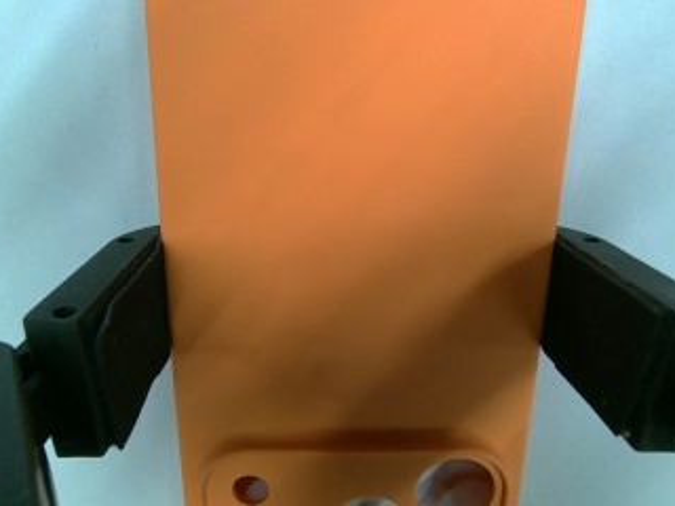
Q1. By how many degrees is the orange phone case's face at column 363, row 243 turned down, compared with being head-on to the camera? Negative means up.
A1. 13

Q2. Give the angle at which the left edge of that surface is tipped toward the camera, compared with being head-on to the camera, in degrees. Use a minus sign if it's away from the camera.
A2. 5

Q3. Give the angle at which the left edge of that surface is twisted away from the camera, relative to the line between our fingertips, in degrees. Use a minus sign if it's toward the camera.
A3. -1

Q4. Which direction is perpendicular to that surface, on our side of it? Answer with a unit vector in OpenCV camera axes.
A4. x=0.04, y=0.24, z=-0.97

